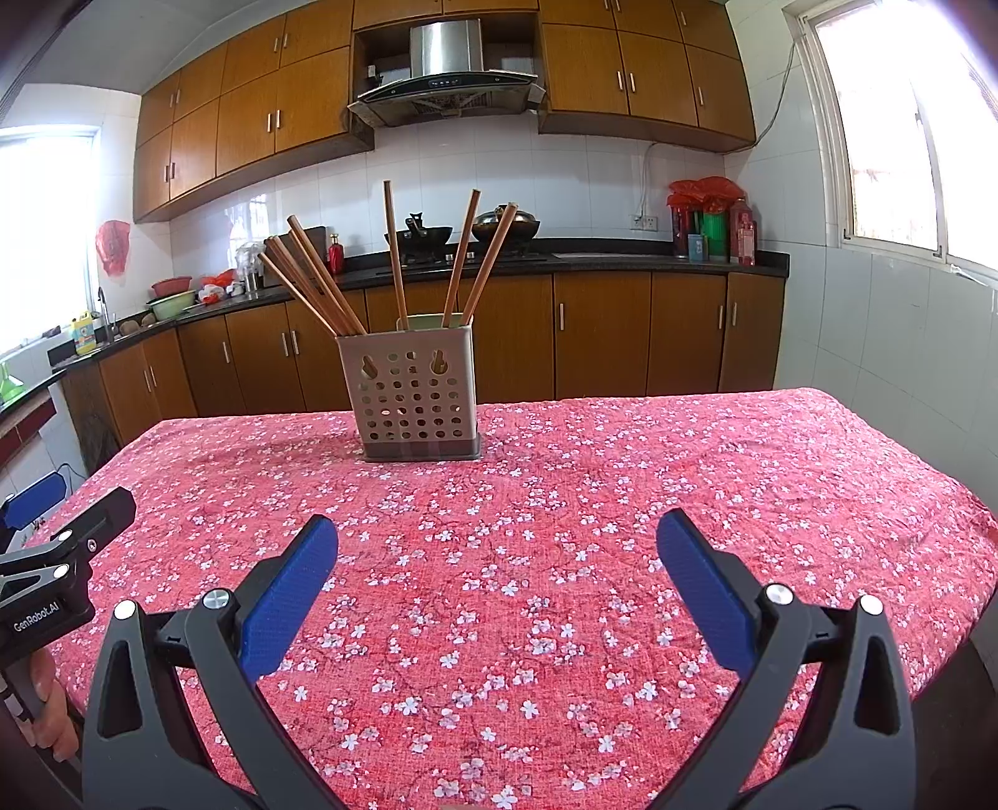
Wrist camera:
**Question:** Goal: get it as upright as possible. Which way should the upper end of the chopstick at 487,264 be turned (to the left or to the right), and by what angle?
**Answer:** turn it 25 degrees left

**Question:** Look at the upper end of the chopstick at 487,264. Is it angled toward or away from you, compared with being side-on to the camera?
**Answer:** toward

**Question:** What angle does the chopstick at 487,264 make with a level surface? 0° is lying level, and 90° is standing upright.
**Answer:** 62 degrees

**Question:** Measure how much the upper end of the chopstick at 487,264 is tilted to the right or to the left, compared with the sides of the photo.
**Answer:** 23 degrees right

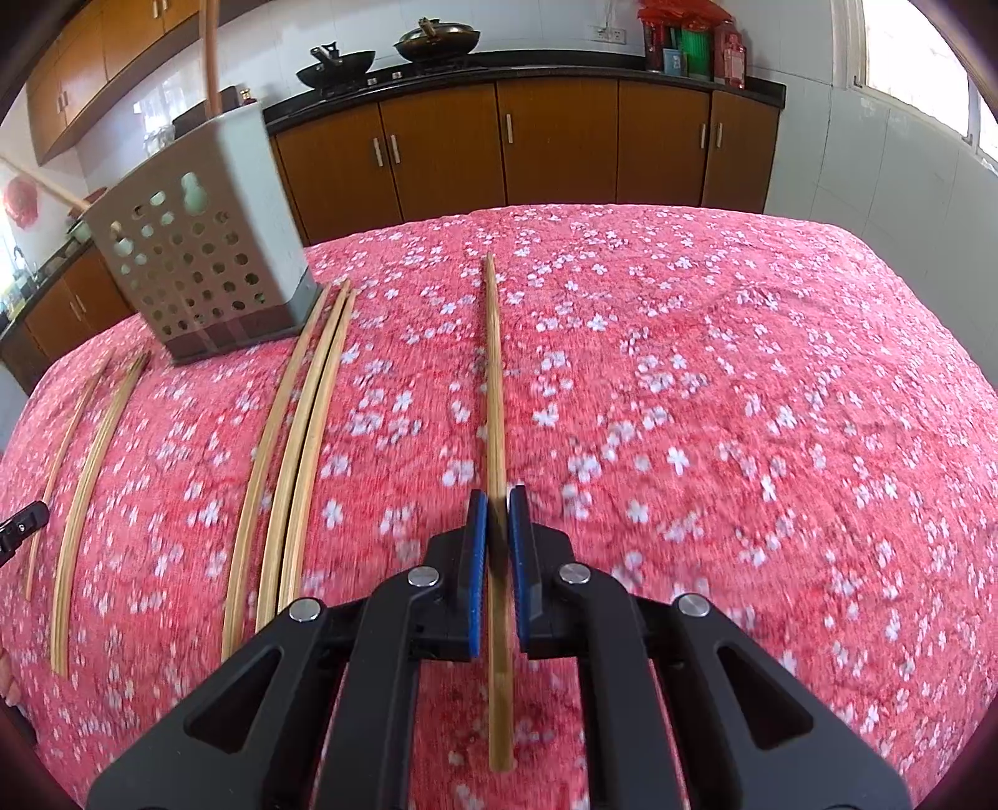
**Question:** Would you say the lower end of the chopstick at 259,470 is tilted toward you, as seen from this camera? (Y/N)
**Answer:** Y

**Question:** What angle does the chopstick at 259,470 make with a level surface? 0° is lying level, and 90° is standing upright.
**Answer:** 1 degree

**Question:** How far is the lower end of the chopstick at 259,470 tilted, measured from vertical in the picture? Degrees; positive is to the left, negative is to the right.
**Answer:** 15

